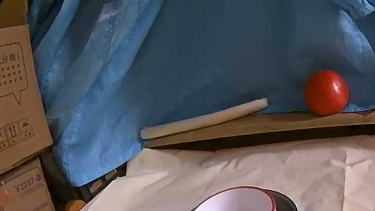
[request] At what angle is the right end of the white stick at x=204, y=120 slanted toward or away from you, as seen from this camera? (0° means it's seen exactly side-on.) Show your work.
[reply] Ends: right x=268, y=105; left x=141, y=137
Axis, left to right (right, down, forward): [0.93, -0.24, -0.27]
Result: 14 deg toward me
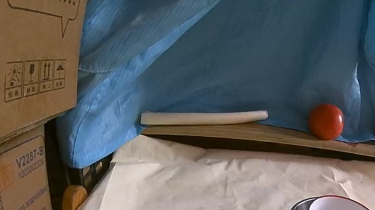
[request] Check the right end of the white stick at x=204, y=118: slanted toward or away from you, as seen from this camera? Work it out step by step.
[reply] Ends: right x=267, y=119; left x=140, y=121
Axis, left to right (right, down, forward): [0.99, 0.00, 0.15]
Result: away from me
